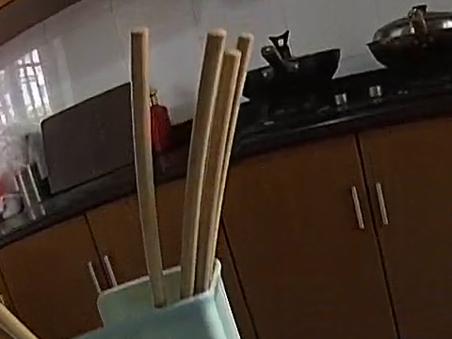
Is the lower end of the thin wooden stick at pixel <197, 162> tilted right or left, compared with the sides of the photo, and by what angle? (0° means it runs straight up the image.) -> 7 deg left
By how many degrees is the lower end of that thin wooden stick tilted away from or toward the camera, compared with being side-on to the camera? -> 28 deg away from the camera
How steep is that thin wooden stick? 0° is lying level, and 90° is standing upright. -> 59 deg
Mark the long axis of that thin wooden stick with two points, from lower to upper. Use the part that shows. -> <187, 297> and <218, 29>
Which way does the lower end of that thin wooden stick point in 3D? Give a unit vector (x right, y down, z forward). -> [-0.10, 0.88, 0.46]
